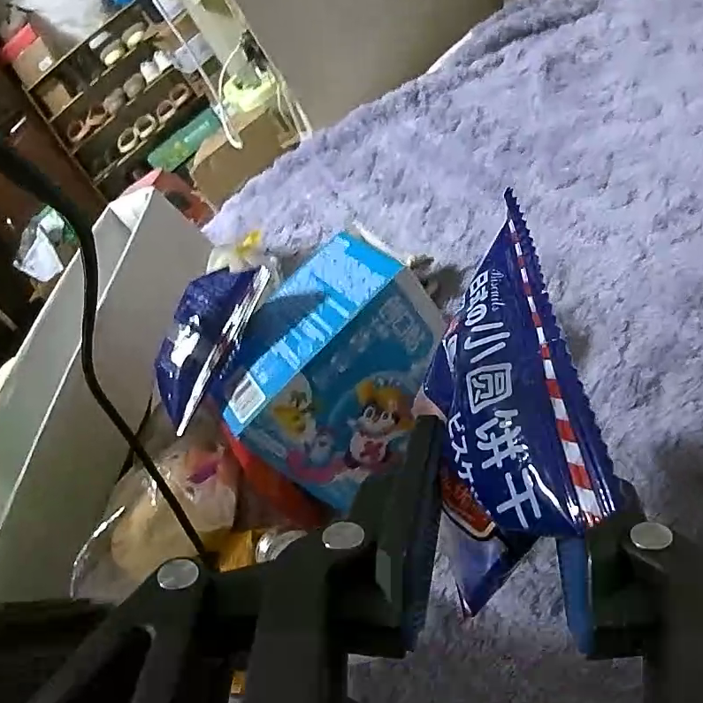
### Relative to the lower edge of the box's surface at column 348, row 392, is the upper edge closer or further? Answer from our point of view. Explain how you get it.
Normal (right, down, forward): (0.45, 0.35, -0.82)
Result: closer

